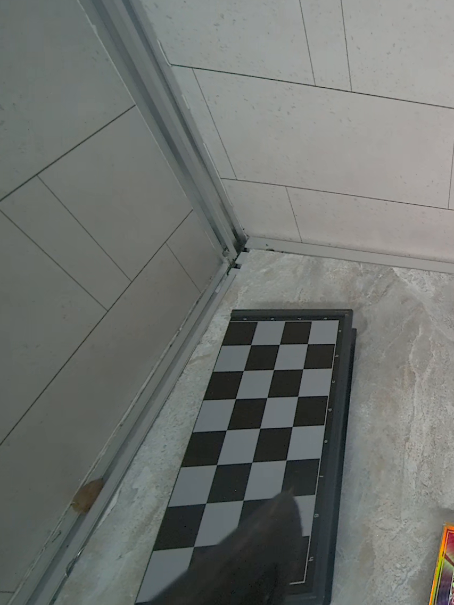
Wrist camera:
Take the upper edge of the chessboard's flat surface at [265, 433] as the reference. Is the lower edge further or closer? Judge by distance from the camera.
closer

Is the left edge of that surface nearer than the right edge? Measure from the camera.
nope

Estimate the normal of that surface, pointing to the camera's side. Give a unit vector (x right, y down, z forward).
x=-0.34, y=-0.61, z=-0.71

